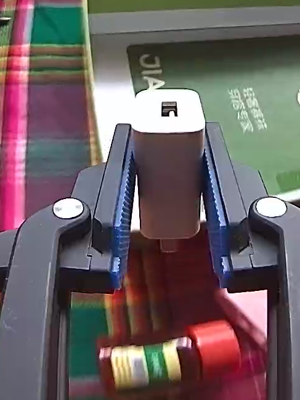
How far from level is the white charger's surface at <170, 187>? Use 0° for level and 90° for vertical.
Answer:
61 degrees
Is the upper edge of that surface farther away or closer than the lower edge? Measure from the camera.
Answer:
closer
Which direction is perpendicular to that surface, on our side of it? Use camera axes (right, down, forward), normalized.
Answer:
x=-0.03, y=0.66, z=-0.75
